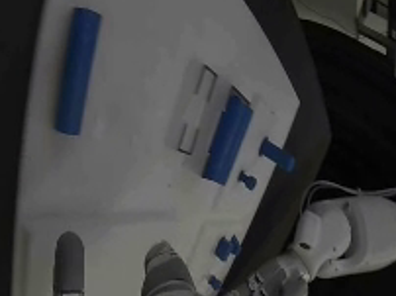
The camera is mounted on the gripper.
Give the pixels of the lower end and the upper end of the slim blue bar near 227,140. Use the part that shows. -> 212,182 and 242,98
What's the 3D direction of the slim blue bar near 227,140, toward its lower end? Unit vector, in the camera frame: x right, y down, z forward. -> (-0.39, 0.92, 0.07)
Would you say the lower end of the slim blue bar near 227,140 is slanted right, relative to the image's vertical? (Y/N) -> N
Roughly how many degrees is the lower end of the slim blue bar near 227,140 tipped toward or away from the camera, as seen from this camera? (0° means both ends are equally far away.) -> 0°
